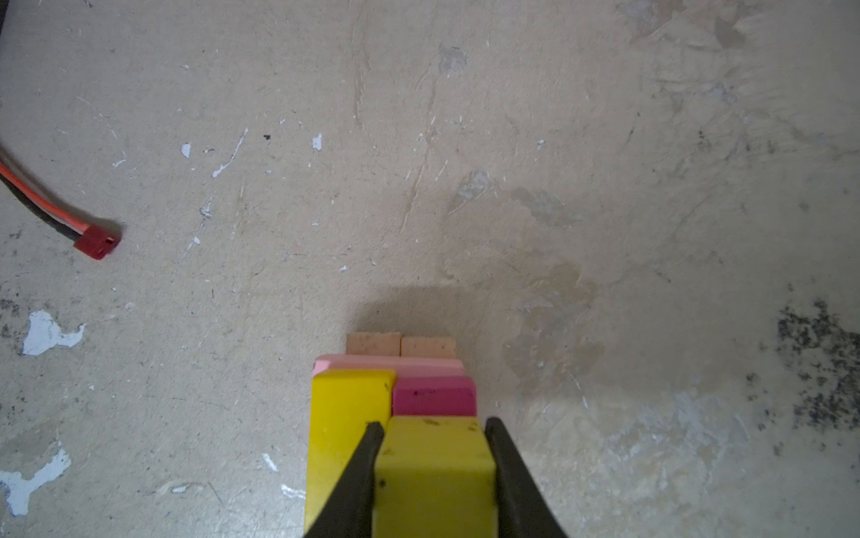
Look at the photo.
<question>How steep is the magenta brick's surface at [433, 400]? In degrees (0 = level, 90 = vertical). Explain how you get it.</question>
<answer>Normal (right, down, forward): (0.02, -0.16, -0.99)
Up: (-0.01, -0.13, -0.99)
Result: 2 degrees</answer>
